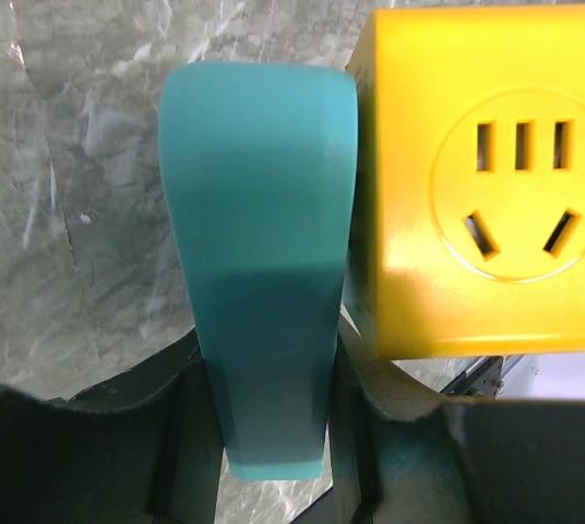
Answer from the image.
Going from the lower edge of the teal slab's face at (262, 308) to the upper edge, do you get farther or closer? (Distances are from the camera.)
Closer
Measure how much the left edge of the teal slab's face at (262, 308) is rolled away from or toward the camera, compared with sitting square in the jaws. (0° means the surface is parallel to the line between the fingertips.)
Toward by 3°
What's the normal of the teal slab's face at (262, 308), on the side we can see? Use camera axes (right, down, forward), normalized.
[0.03, 0.63, -0.78]
